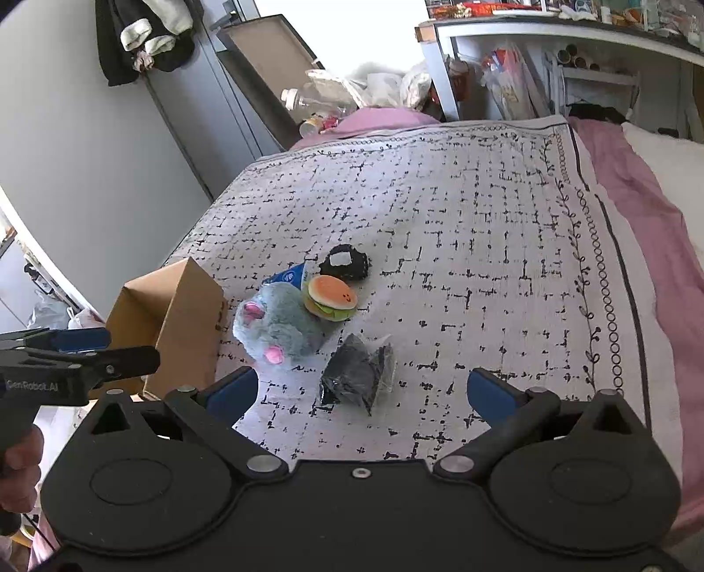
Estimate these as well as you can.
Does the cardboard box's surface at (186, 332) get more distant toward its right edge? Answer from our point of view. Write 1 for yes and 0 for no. 1
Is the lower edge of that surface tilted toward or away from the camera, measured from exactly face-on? Toward the camera
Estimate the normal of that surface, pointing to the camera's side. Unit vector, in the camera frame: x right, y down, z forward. [0.94, -0.27, -0.20]
